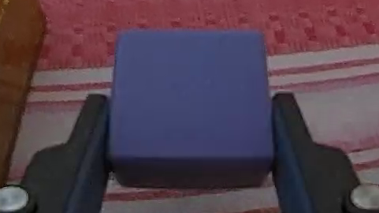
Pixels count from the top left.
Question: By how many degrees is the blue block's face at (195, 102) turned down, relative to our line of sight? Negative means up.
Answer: -27

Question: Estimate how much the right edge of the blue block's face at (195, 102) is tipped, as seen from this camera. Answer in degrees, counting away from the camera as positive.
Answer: 0

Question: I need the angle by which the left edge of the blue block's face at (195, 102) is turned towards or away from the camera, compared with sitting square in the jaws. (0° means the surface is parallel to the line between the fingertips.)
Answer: 1° away from the camera

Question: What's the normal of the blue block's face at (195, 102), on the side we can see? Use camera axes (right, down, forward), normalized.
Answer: [-0.01, -0.45, -0.89]

